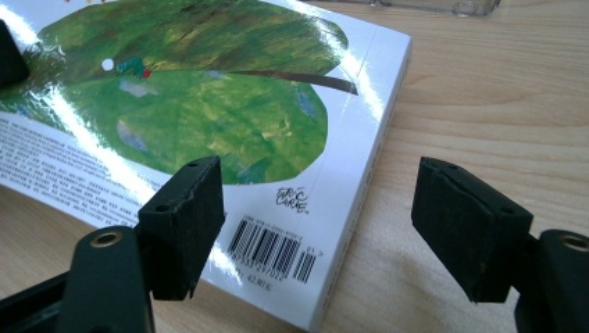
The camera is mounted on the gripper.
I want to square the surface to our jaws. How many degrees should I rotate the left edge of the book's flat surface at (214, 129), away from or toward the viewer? Turn it toward the viewer by 3 degrees
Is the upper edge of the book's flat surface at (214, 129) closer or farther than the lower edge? Farther
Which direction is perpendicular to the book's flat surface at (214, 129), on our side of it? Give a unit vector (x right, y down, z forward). x=-0.05, y=-0.33, z=-0.94
